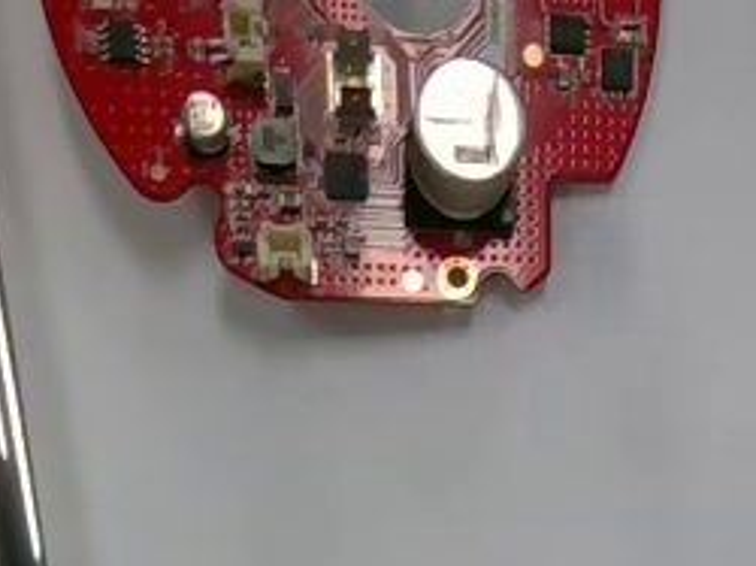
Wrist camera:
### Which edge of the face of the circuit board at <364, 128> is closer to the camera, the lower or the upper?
the lower edge

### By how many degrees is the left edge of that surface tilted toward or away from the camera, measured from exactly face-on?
3° toward the camera

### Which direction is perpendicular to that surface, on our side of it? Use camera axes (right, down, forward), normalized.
x=0.05, y=-0.27, z=-0.96

